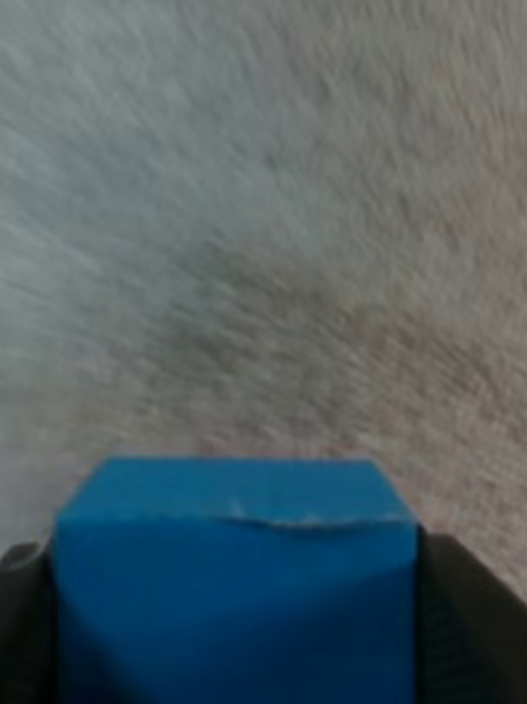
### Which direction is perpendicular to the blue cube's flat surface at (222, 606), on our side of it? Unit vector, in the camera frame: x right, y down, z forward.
x=0.04, y=0.00, z=-1.00

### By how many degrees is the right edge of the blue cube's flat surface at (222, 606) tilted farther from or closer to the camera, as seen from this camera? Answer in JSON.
{"direction": "none", "degrees": 0}

